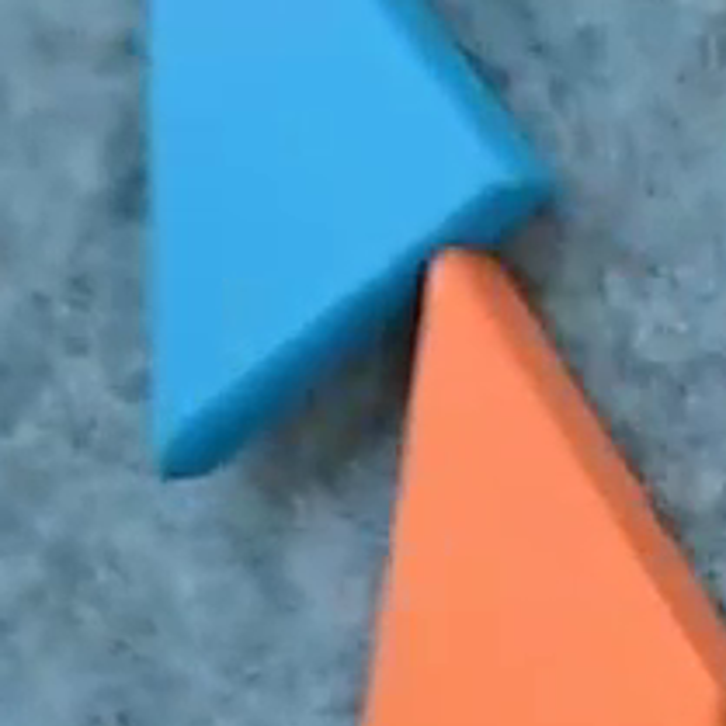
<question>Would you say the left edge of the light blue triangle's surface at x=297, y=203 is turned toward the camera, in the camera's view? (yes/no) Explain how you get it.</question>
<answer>Normal (right, down, forward): (-0.51, 0.06, -0.86)
Result: No</answer>
